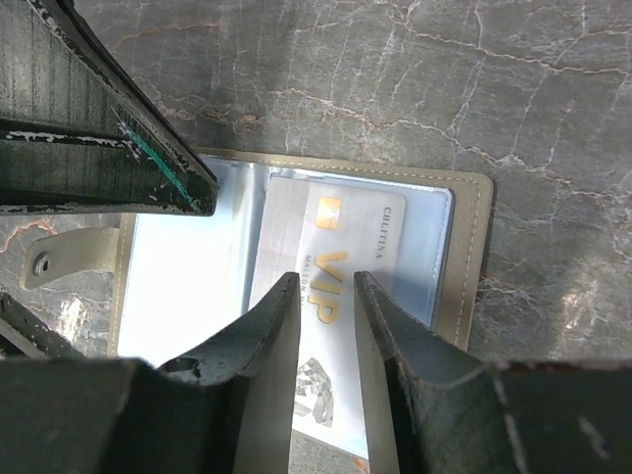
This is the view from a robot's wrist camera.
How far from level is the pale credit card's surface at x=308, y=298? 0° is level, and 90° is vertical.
8 deg
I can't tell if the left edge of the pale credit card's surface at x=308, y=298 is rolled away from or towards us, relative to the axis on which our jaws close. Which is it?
Away from us
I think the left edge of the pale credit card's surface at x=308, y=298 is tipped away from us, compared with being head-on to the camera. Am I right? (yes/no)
Yes
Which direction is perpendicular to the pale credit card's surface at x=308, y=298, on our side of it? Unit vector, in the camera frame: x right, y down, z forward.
(-0.33, -0.08, -0.94)
